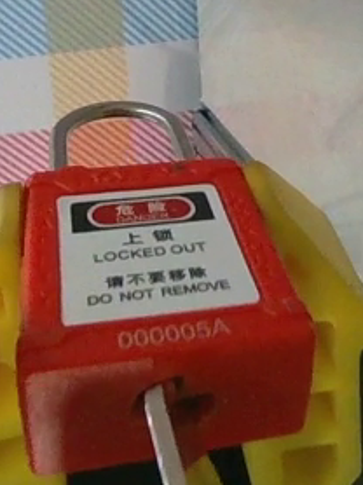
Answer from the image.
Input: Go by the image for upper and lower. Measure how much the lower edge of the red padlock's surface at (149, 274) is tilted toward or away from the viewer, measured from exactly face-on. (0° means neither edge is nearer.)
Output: 50° toward
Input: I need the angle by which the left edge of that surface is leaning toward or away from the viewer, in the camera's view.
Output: 2° away
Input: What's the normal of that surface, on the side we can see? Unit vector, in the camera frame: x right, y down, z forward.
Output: x=0.00, y=-0.79, z=-0.61
